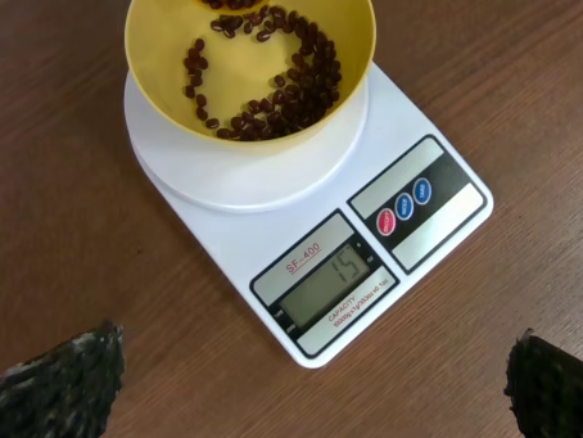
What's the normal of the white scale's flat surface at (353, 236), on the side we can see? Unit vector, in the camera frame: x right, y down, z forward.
[0.00, -0.12, -0.99]
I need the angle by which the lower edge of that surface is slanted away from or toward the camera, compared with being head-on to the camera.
4 degrees toward.
